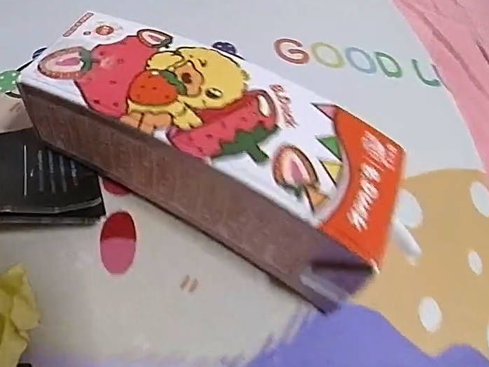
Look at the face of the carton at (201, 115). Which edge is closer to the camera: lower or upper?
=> Lower
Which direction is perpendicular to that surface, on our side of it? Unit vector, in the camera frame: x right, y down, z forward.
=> x=0.19, y=-0.56, z=-0.80
